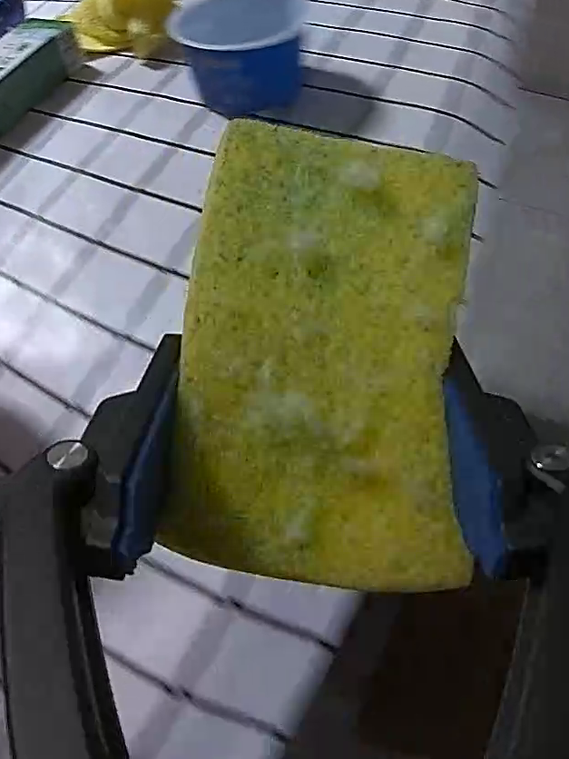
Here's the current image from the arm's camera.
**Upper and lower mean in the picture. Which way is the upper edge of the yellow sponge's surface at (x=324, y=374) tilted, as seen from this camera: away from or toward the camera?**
away

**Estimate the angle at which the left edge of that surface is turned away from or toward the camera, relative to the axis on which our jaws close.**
toward by 1 deg

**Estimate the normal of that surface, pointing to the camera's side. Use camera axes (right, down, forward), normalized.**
(-0.01, -0.18, -0.98)

